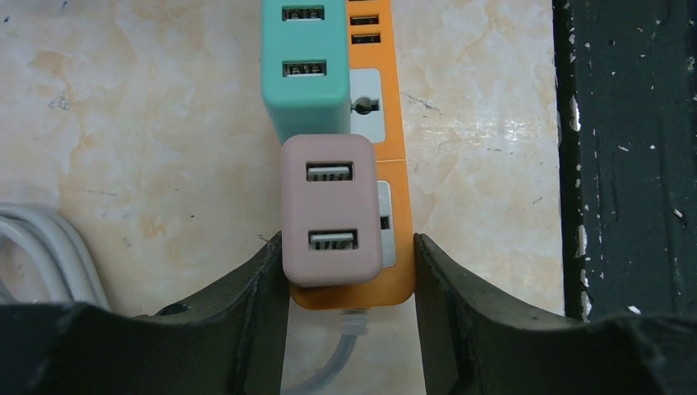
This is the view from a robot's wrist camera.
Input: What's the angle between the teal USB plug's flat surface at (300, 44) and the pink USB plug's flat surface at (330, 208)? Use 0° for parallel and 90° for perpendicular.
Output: 4°
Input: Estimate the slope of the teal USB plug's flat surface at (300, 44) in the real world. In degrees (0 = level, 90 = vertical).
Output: 6°
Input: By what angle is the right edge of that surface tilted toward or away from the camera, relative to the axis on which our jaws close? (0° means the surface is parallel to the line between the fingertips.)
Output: away by 3°
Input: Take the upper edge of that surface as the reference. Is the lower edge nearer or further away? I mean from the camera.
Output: nearer
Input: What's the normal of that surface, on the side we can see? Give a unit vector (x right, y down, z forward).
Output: [0.04, -0.15, -0.99]
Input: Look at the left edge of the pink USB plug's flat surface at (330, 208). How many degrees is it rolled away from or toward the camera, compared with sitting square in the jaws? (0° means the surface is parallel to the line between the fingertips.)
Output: toward by 6°
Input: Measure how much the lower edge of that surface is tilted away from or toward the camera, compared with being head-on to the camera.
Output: toward by 9°
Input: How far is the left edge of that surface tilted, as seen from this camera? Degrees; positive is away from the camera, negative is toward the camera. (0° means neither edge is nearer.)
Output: -2
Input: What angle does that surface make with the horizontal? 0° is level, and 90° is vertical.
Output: 10°
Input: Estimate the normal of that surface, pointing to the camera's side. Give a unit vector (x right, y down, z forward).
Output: [0.09, -0.19, -0.98]
